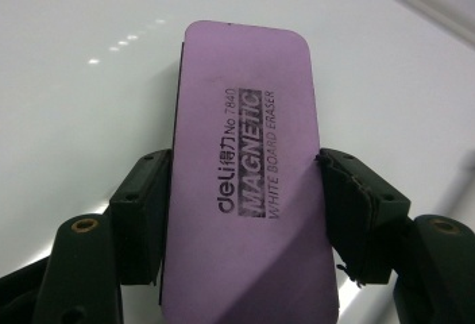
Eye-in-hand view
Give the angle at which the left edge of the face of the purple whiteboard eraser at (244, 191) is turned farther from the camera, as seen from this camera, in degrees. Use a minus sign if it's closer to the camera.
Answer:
-11
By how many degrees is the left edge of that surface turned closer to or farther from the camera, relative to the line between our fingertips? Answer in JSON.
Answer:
{"direction": "closer", "degrees": 6}
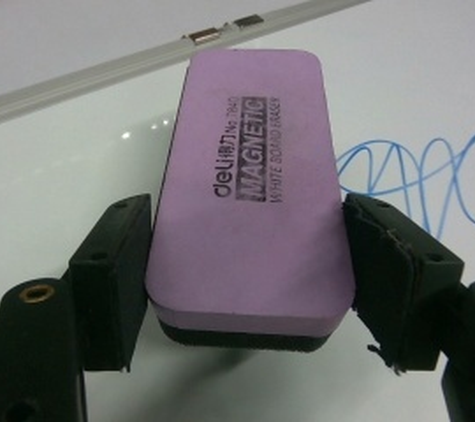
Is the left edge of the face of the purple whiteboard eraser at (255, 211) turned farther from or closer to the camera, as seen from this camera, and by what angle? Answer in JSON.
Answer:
{"direction": "closer", "degrees": 6}
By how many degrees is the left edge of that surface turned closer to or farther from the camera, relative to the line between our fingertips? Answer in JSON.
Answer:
{"direction": "none", "degrees": 0}
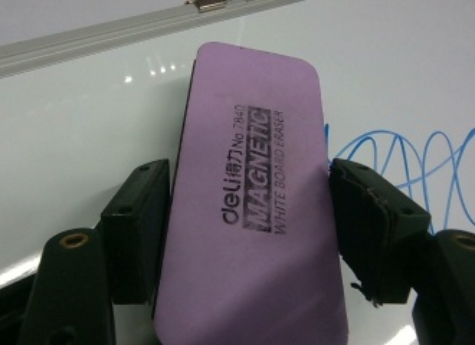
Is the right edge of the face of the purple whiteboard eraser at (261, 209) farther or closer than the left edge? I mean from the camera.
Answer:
Farther
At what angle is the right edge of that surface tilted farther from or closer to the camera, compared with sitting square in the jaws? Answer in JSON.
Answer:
{"direction": "farther", "degrees": 8}
